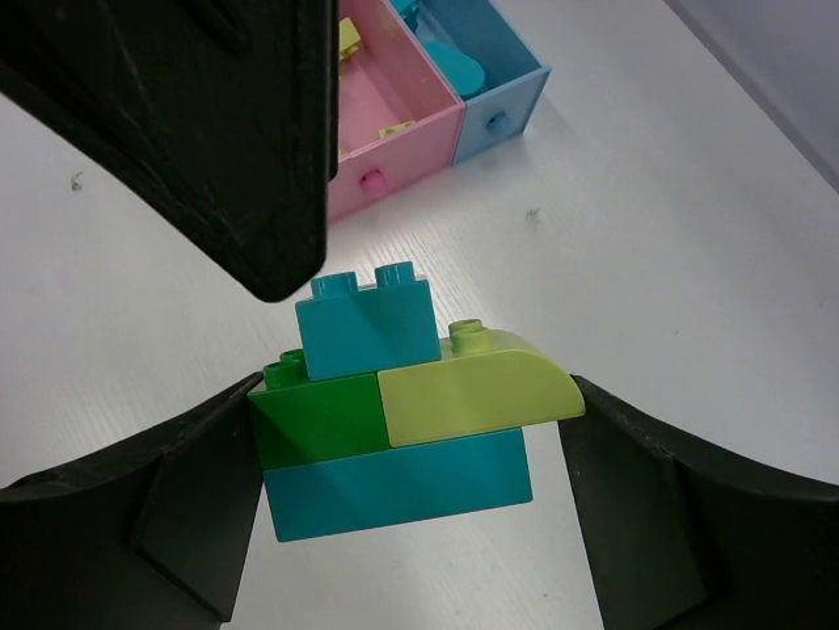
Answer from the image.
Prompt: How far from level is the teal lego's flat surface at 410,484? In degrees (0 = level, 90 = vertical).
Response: 28 degrees

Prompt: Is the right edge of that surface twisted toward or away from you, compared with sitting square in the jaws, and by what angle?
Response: 2 degrees away

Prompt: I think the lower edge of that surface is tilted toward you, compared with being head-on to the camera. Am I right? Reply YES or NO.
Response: NO

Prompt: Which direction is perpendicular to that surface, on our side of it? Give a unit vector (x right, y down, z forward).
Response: x=0.03, y=0.17, z=-0.99

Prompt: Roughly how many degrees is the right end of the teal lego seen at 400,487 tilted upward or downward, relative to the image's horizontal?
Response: 11 degrees up

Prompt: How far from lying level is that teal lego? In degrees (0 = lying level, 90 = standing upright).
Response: 9 degrees

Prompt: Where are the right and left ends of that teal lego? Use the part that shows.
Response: 528,462 and 267,512

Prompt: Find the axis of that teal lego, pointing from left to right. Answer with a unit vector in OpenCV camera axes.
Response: x=0.98, y=-0.19, z=0.00

